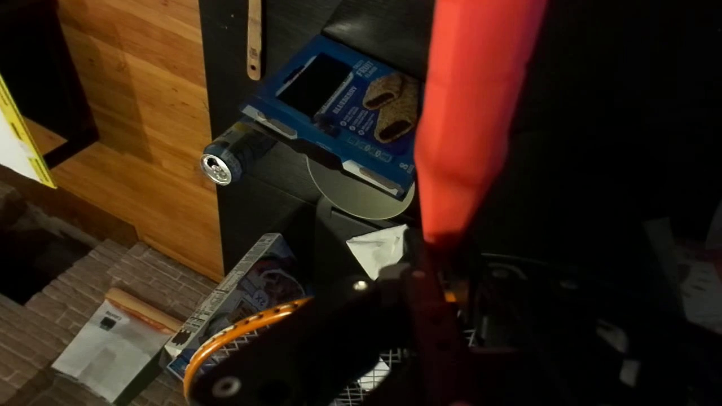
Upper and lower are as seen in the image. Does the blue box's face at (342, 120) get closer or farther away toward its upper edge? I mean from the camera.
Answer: farther away
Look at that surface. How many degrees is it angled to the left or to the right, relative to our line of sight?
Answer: 10 degrees right
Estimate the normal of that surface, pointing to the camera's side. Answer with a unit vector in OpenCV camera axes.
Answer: [0.17, -0.50, -0.85]
